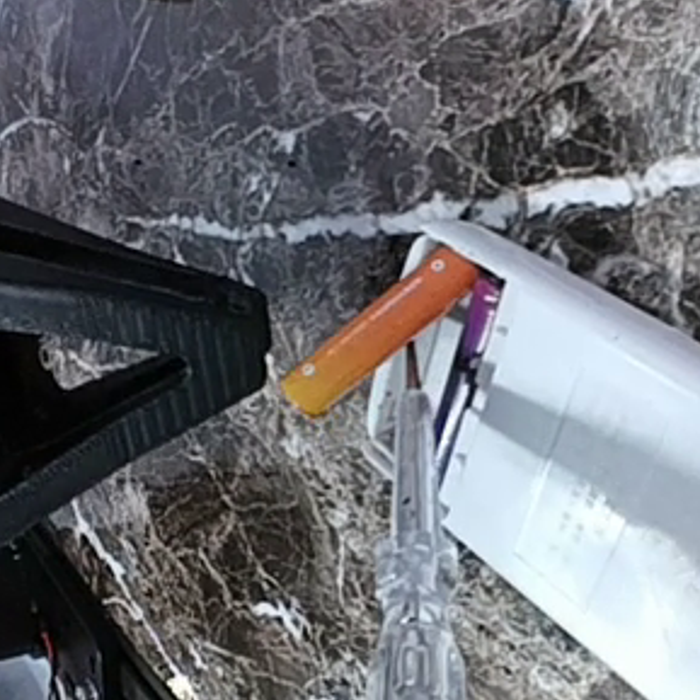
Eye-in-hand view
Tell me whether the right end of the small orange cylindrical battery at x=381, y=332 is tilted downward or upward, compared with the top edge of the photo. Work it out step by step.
Ends: right x=469, y=259; left x=294, y=405
Result: up
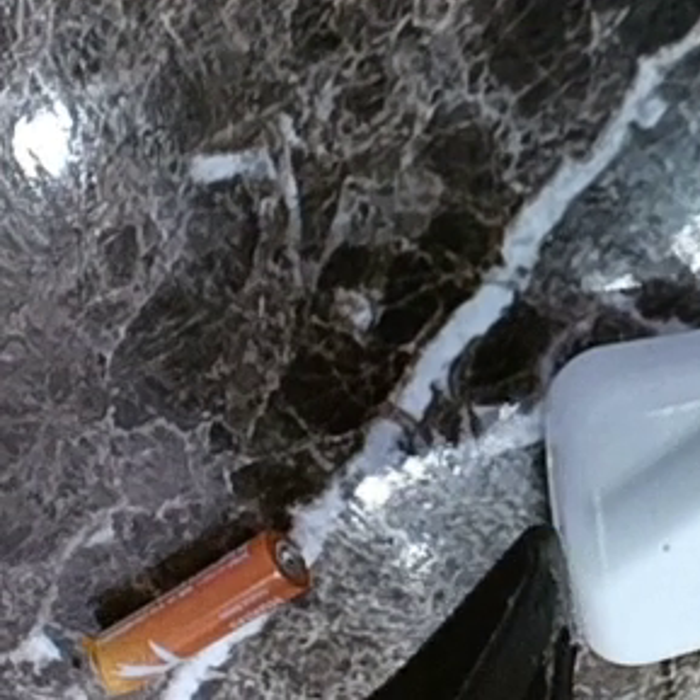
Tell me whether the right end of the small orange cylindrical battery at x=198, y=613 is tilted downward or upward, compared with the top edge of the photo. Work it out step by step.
Ends: right x=299, y=551; left x=96, y=675
Result: up
